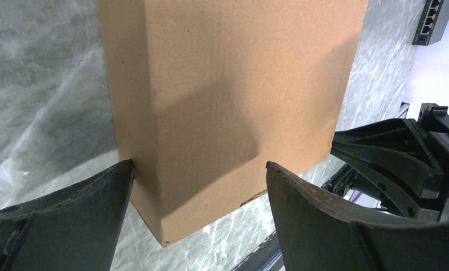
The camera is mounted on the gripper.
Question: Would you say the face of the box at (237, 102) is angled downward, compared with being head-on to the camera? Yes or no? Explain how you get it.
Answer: Normal (right, down, forward): (0.63, 0.35, -0.69)
Result: Yes.

